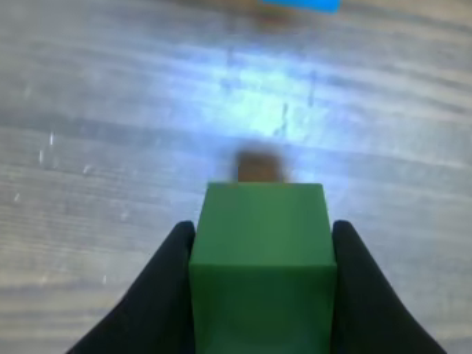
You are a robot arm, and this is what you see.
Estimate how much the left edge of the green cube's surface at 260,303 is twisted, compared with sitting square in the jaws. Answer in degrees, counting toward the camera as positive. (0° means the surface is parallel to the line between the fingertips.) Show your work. Normal (right, down, forward): (-0.03, 0.43, -0.90)
Line between the fingertips: (1.00, 0.03, -0.05)
Result: 2
